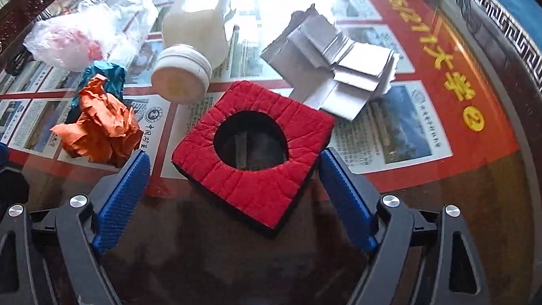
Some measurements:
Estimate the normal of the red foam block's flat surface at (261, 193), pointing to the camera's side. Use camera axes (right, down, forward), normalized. x=-0.03, y=-0.43, z=-0.90
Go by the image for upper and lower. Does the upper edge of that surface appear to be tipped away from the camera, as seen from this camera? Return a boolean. True
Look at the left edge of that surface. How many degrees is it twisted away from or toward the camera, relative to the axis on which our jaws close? 9° away from the camera
